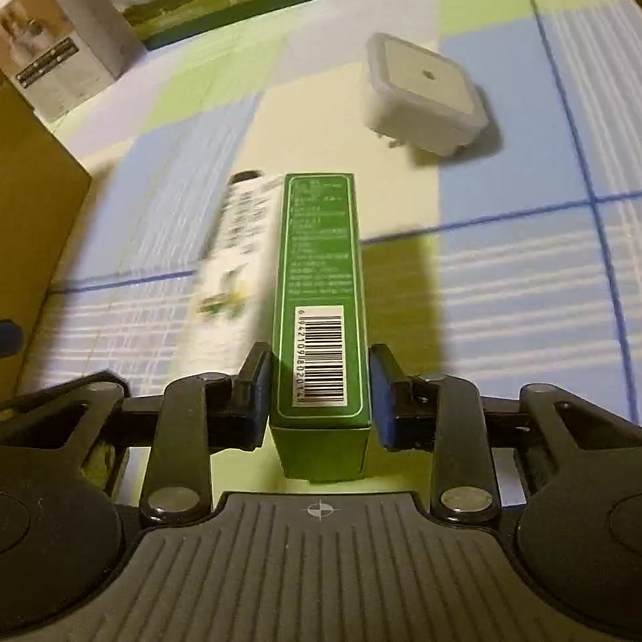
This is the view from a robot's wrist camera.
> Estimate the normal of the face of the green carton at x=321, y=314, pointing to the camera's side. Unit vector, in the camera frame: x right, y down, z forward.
x=-0.06, y=-0.52, z=-0.86
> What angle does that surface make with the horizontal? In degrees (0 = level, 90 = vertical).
22 deg
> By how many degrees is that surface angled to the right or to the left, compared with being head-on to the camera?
to the left by 4 deg
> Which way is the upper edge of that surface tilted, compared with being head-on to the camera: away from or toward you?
away from me
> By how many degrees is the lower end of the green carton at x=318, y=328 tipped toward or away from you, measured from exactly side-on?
toward me by 32 deg
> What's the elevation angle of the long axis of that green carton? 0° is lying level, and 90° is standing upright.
0 deg
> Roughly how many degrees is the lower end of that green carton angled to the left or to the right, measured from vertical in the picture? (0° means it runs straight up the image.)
to the right by 1 deg
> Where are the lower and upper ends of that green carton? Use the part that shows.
x=320, y=482 and x=317, y=172
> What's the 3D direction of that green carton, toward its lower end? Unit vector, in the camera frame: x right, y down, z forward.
x=0.01, y=0.87, z=-0.50
